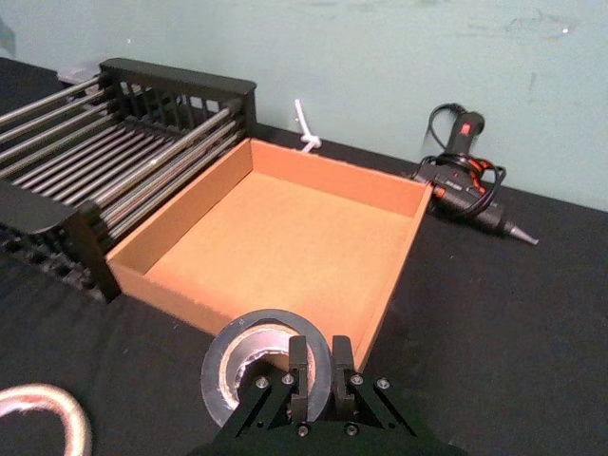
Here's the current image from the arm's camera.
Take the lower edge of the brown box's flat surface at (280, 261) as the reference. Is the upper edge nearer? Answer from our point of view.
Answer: no
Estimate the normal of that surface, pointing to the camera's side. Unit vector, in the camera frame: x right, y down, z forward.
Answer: [0.00, -0.75, -0.66]
